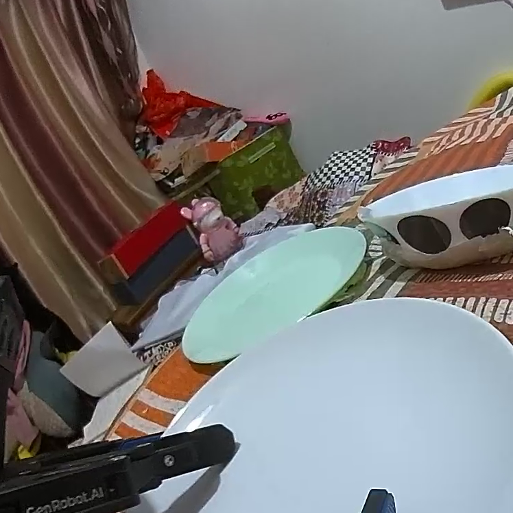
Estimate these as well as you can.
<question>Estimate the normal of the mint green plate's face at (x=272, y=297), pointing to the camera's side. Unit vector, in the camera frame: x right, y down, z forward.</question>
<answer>(-0.48, -0.83, -0.28)</answer>
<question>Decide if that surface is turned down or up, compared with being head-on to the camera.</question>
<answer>Up.</answer>
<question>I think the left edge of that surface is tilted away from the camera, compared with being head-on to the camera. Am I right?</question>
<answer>Yes.</answer>
